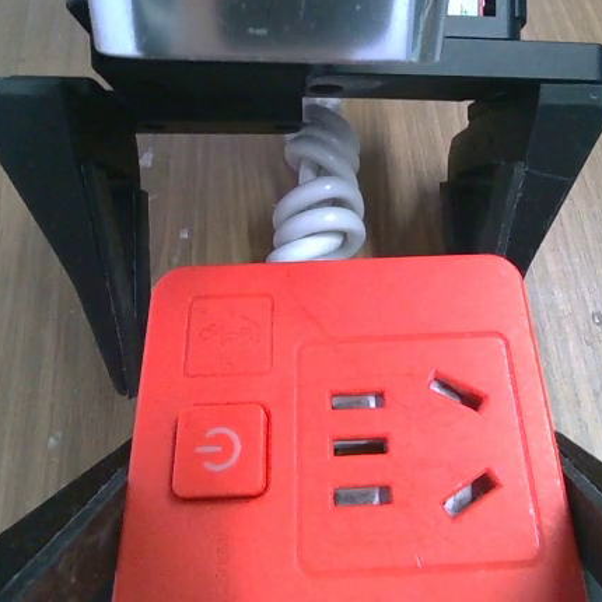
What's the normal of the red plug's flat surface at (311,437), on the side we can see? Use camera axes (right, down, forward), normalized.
[-0.07, -0.43, -0.90]
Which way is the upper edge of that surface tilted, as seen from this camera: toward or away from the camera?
away
